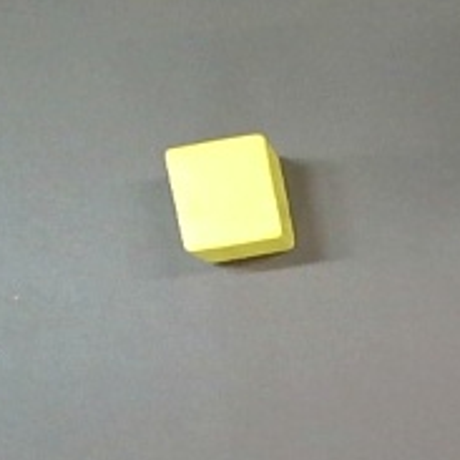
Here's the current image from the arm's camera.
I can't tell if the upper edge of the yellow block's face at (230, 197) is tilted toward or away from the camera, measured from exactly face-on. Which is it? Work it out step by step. Normal (right, down, forward): (-0.21, -0.13, -0.97)
Result: away
